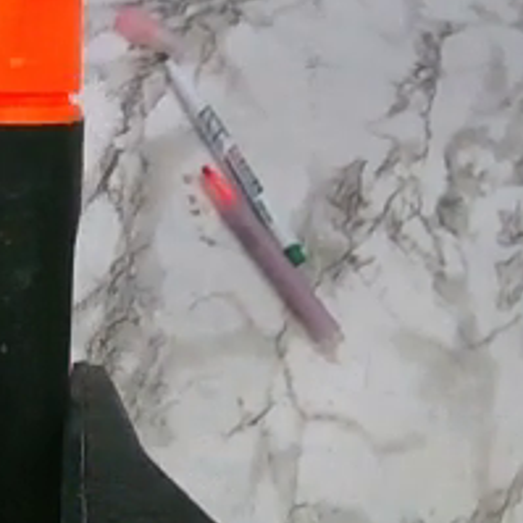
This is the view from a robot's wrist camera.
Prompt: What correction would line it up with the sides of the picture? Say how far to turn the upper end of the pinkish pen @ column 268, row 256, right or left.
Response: turn it 37 degrees right

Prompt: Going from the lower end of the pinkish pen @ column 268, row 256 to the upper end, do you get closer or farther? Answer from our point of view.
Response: farther

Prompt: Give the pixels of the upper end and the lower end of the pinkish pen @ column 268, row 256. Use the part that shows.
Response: column 201, row 168 and column 336, row 346

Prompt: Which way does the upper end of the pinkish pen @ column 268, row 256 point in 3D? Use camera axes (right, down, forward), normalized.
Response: x=-0.56, y=-0.76, z=0.34

